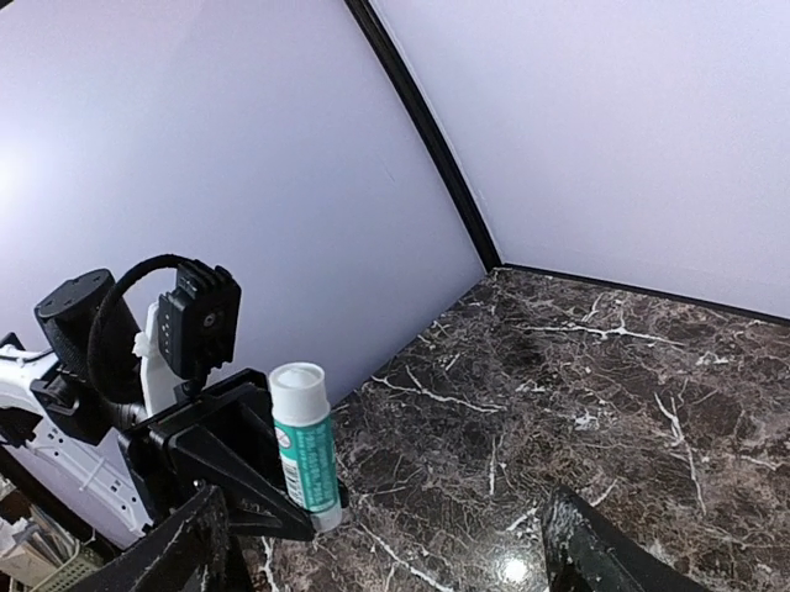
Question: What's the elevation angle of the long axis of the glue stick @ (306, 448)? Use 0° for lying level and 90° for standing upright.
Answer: 63°

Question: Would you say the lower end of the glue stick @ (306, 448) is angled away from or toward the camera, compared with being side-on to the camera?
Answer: away from the camera

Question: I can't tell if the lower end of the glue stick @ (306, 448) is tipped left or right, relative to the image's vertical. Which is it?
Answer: right

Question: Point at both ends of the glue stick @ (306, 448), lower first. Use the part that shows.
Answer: (324, 532) and (292, 363)

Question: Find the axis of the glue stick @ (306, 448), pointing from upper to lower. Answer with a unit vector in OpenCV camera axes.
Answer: [0.05, 0.95, 0.30]

